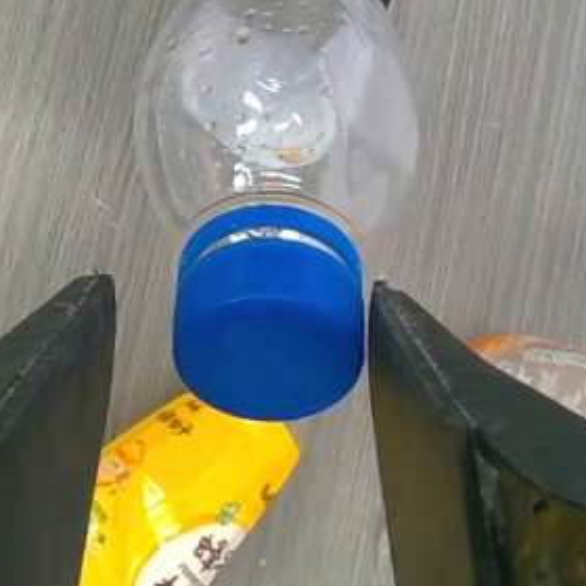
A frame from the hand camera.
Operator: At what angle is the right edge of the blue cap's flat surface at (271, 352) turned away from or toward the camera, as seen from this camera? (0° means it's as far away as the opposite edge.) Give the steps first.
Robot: Normal (right, down, forward): (0.08, 0.59, -0.80)
Result: Away by 5 deg
